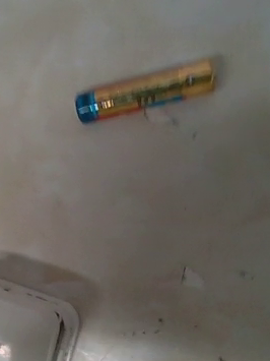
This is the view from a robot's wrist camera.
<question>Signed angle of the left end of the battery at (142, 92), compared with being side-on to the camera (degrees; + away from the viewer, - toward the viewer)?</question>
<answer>2</answer>
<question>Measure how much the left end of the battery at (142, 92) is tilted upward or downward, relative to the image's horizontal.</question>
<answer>down by 15°</answer>
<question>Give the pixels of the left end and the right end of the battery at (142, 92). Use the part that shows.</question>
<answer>(76, 110) and (215, 73)</answer>
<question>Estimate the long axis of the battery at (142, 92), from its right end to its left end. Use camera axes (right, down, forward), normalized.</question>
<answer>[-0.98, 0.18, 0.09]</answer>
